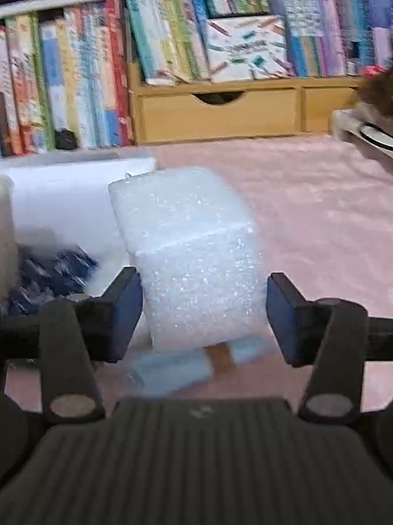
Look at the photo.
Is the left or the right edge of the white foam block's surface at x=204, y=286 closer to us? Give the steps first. Normal (right, down, forward): [0.21, 0.39, -0.89]
Result: the left edge
